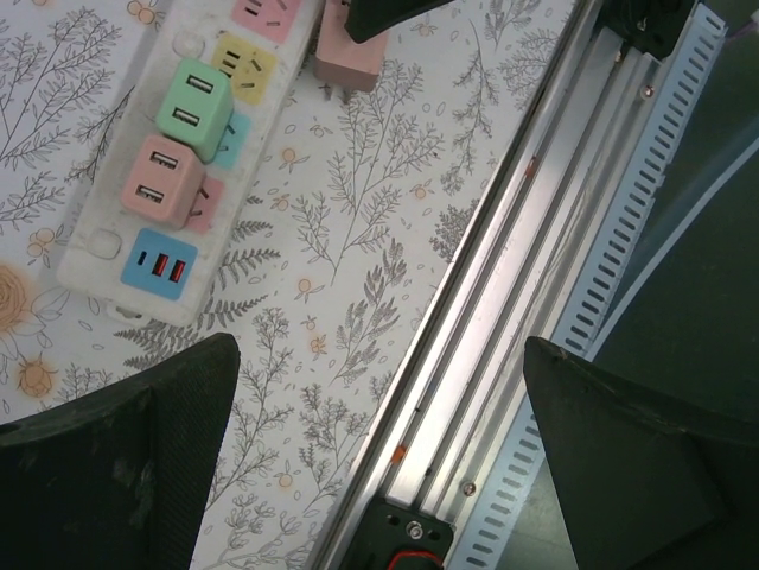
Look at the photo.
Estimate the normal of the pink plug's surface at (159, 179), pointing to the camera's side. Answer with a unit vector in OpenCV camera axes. x=0.25, y=0.03, z=-0.97
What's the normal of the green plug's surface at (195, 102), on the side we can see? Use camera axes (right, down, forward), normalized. x=0.25, y=0.03, z=-0.97
